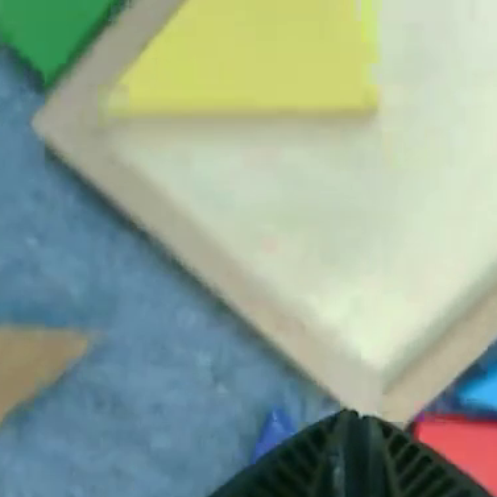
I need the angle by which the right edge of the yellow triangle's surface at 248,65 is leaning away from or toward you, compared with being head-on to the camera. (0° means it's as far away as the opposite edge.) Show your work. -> Normal (right, down, forward): (-0.22, 0.09, -0.97)
Result: Toward me by 13°.
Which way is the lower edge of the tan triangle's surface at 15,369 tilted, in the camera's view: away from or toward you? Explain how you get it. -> Normal (right, down, forward): (-0.22, 0.10, -0.97)
Result: Away from me.
